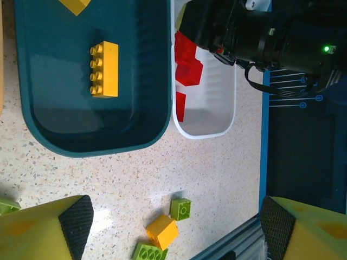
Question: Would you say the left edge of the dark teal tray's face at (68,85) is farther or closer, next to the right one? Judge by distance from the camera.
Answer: Closer

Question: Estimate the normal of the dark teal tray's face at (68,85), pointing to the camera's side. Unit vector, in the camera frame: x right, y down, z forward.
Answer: [0.68, 0.04, -0.73]

